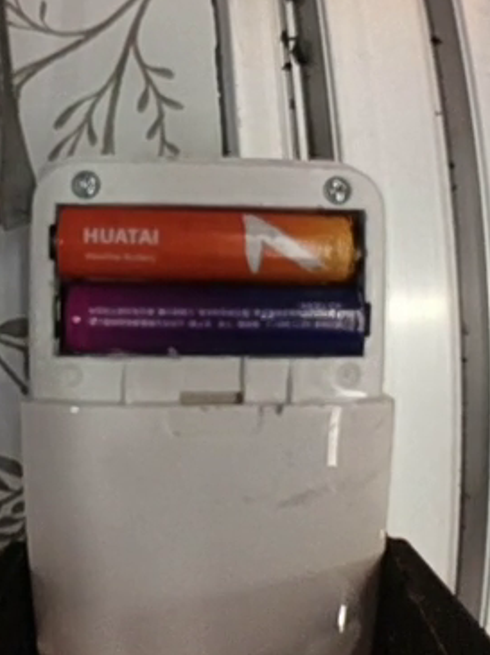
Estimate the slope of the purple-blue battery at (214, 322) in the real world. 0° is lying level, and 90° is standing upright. 2 degrees
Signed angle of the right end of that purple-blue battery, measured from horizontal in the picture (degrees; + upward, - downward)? 0
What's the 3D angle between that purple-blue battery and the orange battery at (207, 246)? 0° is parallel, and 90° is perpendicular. 1 degree
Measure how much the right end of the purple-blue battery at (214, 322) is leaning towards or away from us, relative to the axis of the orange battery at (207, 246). 1 degree towards us
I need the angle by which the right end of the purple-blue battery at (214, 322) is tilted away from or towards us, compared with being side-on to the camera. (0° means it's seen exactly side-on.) 5 degrees away from us
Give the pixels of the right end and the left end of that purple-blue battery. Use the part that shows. (367, 321) and (61, 321)
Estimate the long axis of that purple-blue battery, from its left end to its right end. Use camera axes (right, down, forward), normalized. x=0.99, y=0.00, z=0.14
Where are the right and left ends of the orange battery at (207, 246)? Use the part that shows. (358, 250) and (56, 242)
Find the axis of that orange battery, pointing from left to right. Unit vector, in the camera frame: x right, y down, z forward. x=0.99, y=0.01, z=0.16
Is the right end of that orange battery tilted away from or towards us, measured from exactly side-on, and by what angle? 6 degrees away from us
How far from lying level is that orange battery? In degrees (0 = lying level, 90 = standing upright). 1 degree
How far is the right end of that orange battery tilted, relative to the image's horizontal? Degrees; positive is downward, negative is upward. 2
